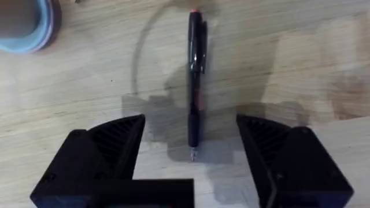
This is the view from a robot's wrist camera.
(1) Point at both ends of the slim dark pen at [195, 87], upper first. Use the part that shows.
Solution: [197, 10] and [194, 160]
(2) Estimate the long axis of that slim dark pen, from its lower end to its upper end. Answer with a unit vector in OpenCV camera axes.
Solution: (0.01, -0.96, -0.26)
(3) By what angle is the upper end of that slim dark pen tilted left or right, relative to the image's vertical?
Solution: right by 1°
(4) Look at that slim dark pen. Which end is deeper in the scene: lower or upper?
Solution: lower
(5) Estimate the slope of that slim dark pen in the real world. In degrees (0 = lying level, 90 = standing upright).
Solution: 0°
